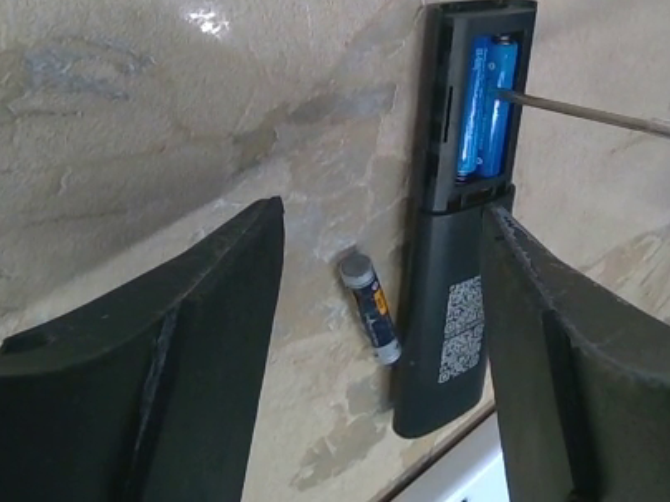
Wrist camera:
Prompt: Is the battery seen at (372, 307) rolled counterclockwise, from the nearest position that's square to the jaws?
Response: Yes.

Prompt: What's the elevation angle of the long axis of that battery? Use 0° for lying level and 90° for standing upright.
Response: 2 deg.

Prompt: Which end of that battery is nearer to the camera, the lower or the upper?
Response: Upper.

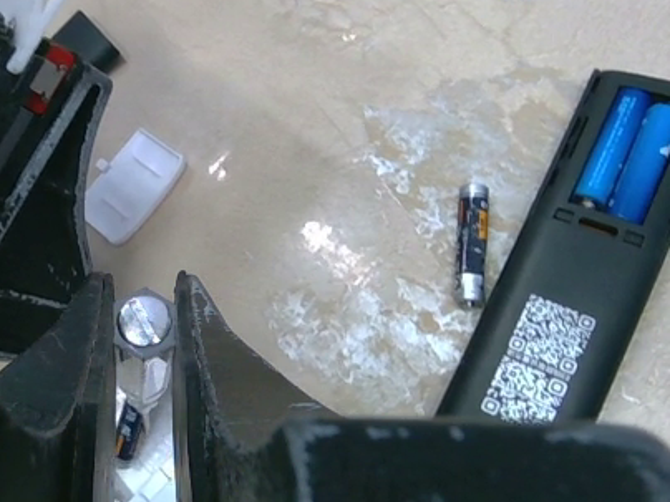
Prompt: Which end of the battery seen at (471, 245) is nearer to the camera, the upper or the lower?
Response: Lower.

